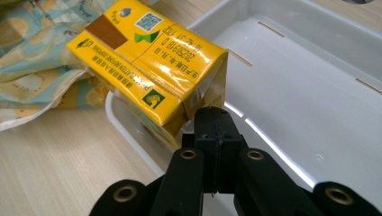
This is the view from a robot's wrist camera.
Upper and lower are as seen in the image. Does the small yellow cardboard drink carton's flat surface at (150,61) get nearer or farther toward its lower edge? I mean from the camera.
Nearer.
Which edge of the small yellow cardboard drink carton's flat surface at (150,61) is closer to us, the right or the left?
Right.
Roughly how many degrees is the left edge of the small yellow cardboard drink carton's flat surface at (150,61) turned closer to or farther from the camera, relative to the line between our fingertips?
8 deg farther.
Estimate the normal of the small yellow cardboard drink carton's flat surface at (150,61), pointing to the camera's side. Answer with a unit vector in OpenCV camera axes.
[-0.12, -0.29, -0.95]
